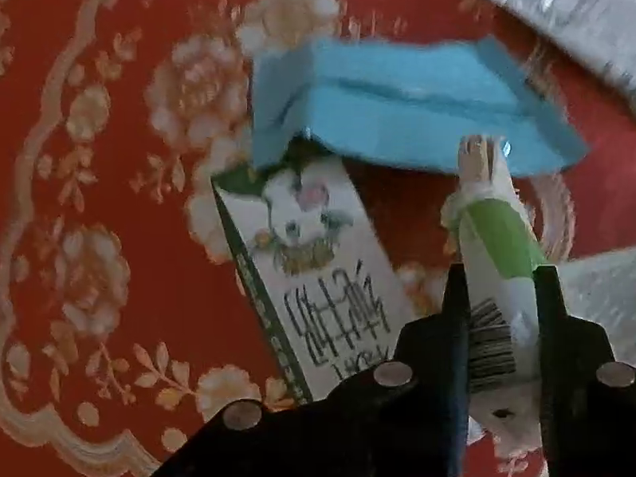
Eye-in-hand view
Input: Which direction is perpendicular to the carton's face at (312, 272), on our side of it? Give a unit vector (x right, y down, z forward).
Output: [-0.11, -0.29, -0.95]
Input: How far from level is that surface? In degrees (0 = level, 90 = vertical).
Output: 2 degrees
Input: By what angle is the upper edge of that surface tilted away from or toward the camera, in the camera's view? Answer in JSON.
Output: {"direction": "away", "degrees": 13}
